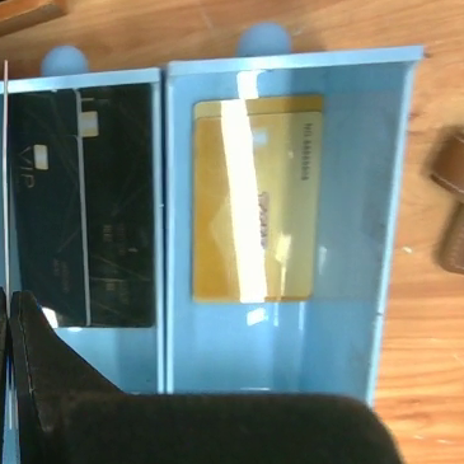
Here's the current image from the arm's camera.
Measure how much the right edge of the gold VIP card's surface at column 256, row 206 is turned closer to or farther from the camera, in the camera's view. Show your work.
Normal (right, down, forward): [0.14, 0.27, -0.95]
Result: 11 degrees farther
